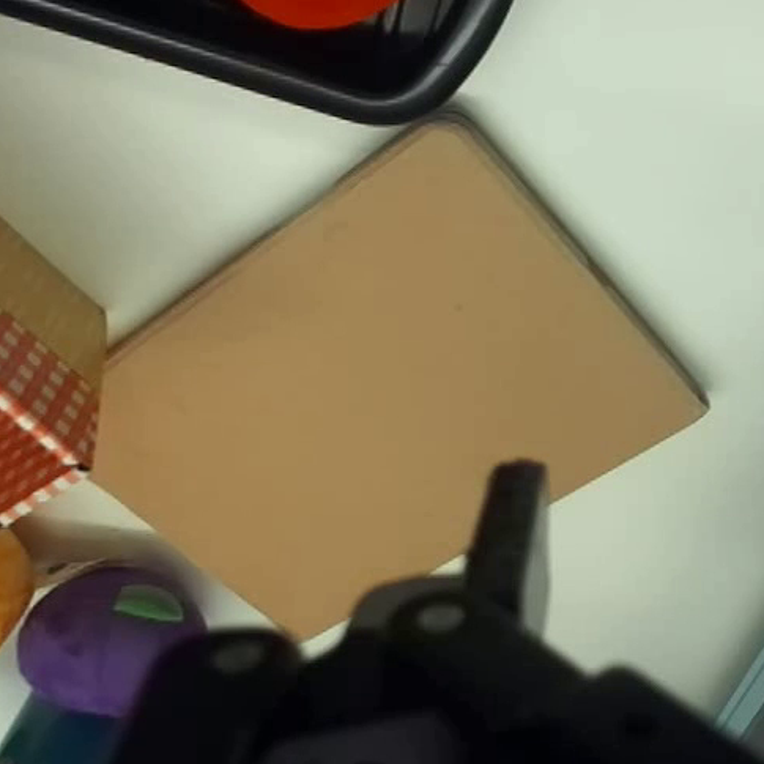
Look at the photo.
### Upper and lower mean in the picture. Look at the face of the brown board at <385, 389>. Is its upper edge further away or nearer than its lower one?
nearer

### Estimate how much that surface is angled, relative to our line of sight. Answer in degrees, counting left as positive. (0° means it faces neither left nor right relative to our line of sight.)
14

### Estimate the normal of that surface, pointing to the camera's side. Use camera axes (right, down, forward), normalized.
x=-0.21, y=0.57, z=-0.80

